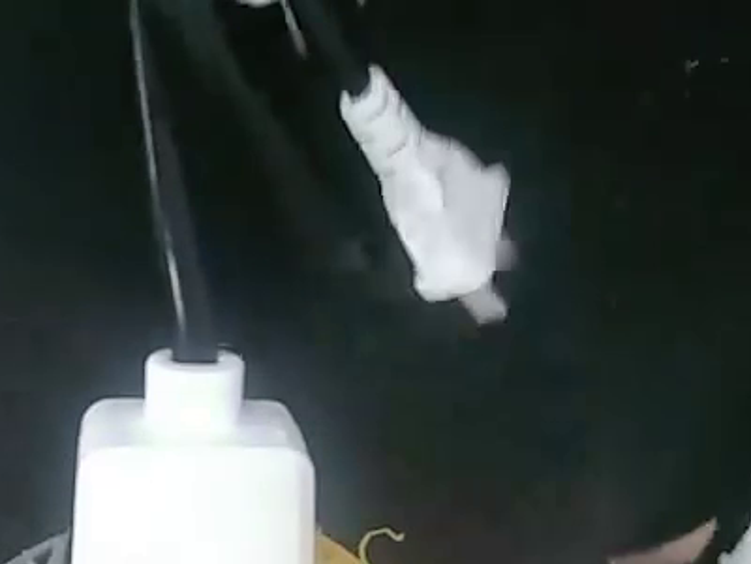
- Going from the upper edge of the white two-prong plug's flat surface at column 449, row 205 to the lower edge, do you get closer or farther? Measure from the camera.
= Farther
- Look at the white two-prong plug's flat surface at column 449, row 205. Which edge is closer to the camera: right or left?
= The left edge
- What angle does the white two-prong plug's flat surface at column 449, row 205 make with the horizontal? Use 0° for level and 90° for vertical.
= 10 degrees
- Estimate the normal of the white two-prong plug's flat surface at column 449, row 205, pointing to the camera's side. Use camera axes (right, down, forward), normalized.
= (0.44, 0.24, -0.86)
